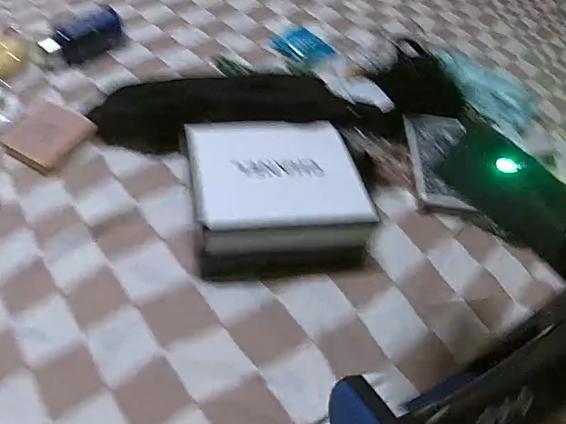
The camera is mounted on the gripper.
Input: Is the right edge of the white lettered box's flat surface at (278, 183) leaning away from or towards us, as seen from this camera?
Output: Away from us.
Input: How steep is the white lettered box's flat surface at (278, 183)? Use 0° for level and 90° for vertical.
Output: 1 deg.
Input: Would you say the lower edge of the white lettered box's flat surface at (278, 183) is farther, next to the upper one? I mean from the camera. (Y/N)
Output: N
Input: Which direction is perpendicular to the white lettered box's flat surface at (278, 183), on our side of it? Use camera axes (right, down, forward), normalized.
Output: [0.17, -0.64, -0.75]
